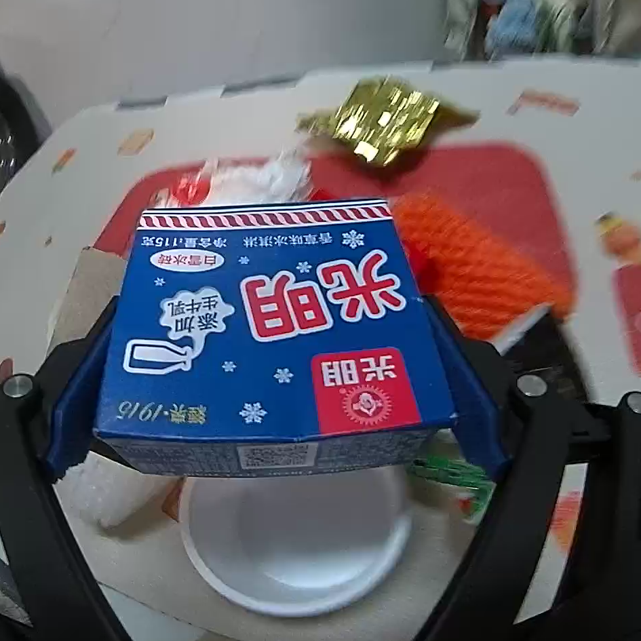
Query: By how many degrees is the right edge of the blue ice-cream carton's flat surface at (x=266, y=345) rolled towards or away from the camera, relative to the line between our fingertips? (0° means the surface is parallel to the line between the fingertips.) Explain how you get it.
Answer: Normal (right, down, forward): (0.09, -0.62, -0.78)
Line between the fingertips: (0.99, -0.01, 0.11)
Result: 1 deg away from the camera.
